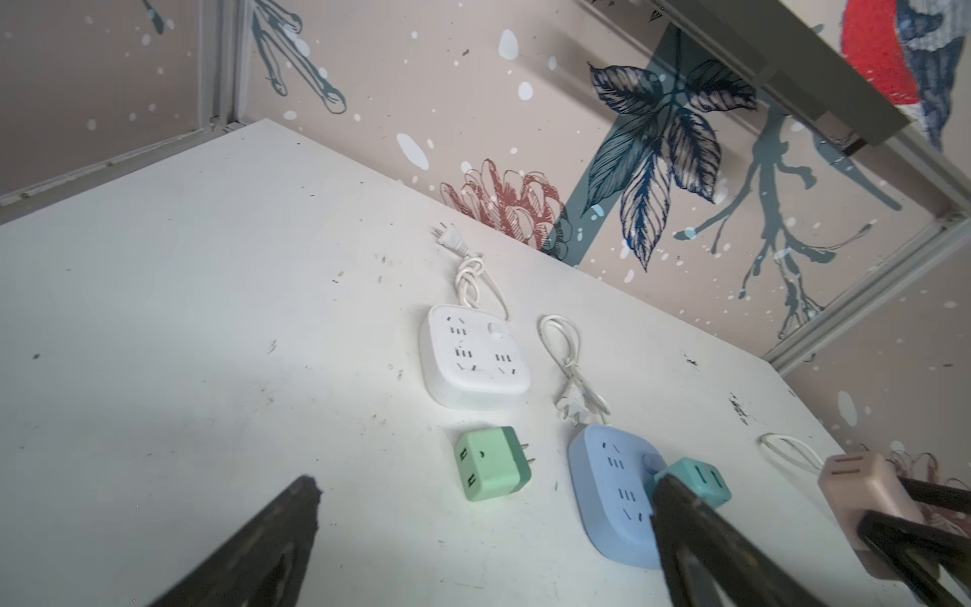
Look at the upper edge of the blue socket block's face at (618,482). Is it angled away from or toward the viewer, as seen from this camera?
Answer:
away
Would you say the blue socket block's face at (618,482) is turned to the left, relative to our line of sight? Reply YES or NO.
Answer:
NO
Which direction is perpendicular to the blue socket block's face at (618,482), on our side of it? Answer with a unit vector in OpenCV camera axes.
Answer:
[0.44, -0.72, -0.53]
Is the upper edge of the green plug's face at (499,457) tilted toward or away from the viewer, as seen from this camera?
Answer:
away
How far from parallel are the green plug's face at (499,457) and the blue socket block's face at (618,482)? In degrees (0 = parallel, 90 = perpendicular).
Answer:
3 deg
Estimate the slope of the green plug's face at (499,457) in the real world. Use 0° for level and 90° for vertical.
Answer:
3 deg
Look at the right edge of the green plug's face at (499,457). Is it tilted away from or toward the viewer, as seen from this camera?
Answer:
away
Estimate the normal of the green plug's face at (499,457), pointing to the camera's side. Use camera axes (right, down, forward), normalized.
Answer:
[0.41, -0.71, -0.57]
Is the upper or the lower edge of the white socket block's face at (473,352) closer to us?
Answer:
lower
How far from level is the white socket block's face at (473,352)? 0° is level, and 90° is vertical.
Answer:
0 deg
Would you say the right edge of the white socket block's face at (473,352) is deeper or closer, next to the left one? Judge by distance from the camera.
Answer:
deeper
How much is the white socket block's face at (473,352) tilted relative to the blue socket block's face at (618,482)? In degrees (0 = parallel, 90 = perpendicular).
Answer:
1 deg
